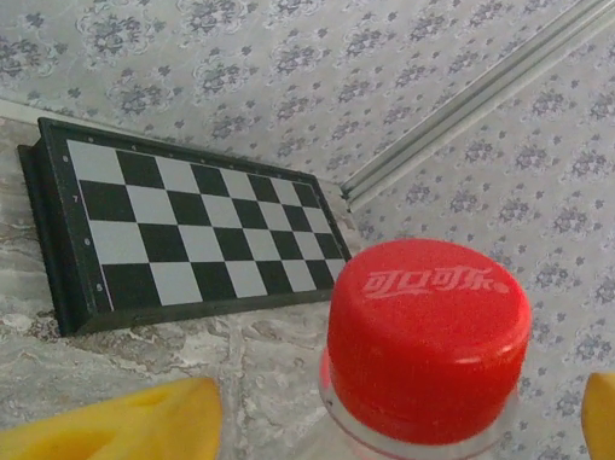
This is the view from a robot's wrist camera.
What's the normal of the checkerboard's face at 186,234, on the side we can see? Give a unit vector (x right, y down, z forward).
x=0.67, y=-0.51, z=-0.55
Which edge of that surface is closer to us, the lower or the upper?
Lower
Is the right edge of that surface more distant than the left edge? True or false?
True
